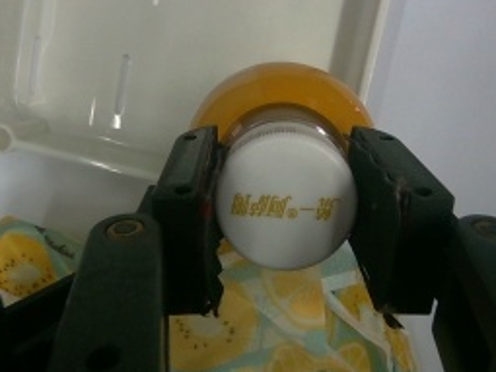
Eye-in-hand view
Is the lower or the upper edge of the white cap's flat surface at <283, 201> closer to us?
upper
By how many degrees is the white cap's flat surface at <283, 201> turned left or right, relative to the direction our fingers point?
left by 3 degrees
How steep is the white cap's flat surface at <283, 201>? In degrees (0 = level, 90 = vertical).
2 degrees
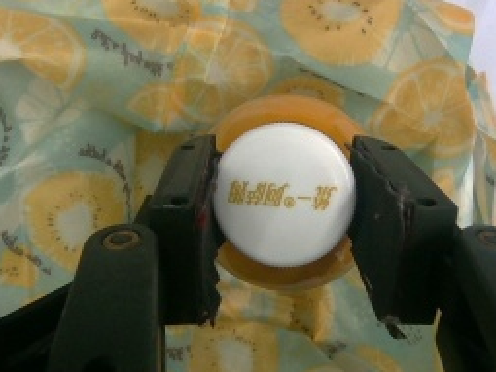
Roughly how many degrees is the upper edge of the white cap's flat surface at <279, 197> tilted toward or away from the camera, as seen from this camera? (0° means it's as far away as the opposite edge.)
toward by 8 degrees
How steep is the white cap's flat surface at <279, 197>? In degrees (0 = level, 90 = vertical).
6 degrees
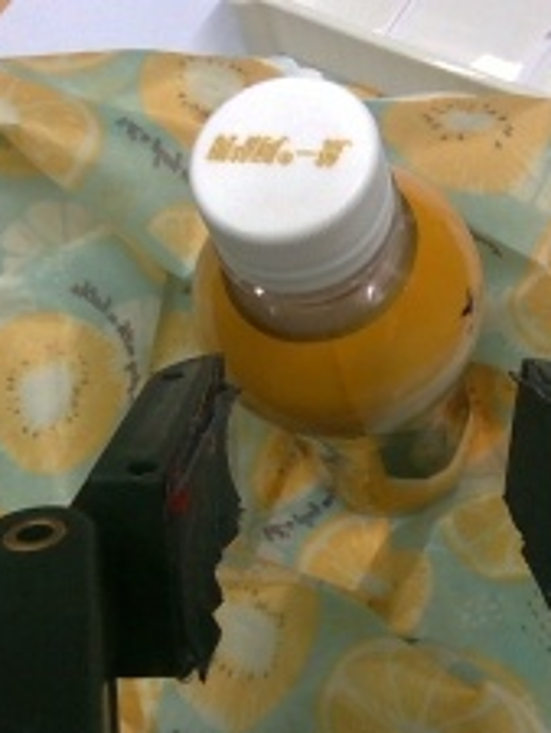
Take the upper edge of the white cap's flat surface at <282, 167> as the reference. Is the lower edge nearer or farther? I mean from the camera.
nearer
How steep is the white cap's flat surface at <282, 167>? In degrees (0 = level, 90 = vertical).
2 degrees
